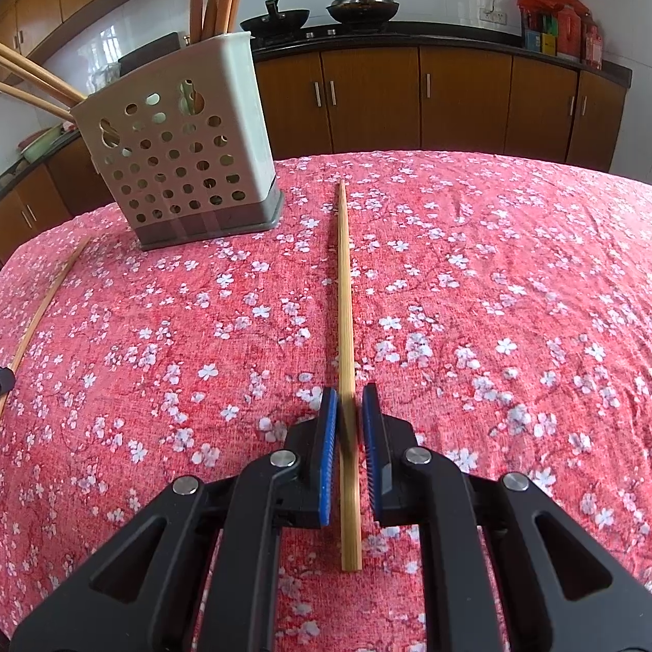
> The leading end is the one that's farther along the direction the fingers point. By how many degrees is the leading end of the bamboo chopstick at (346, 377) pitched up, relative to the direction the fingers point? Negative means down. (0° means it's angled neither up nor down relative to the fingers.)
36
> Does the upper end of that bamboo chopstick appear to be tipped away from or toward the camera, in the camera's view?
away from the camera
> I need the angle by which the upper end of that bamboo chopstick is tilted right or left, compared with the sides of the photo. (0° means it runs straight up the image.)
1° left
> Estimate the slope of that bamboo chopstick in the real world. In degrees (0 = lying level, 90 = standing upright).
1°
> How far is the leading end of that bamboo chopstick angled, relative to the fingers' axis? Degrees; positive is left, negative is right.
2
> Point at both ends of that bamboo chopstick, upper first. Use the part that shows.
(342, 180) and (352, 571)
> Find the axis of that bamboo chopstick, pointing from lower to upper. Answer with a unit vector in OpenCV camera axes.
(0.02, -0.79, 0.61)
